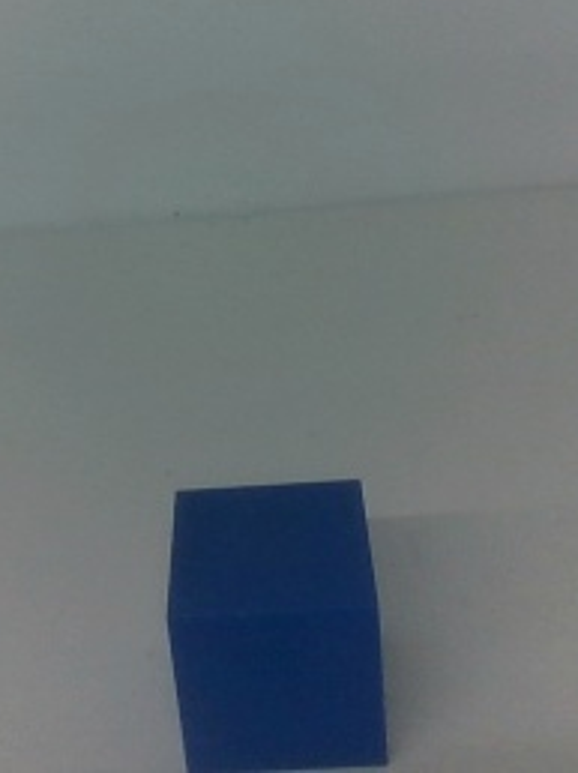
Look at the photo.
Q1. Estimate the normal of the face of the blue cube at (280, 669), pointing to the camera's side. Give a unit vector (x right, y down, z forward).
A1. (0.09, 0.54, -0.83)

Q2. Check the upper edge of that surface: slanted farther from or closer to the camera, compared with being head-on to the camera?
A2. closer

